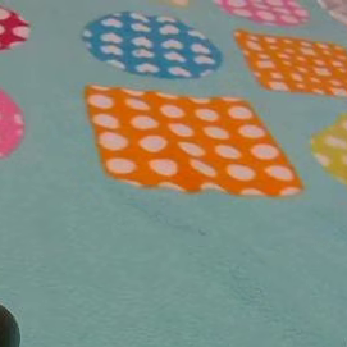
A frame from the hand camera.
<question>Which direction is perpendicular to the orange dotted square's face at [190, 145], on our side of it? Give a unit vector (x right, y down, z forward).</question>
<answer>x=0.20, y=-0.84, z=-0.51</answer>
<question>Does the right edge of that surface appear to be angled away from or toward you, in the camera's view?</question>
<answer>away</answer>
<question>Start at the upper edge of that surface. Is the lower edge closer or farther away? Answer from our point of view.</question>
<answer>closer</answer>
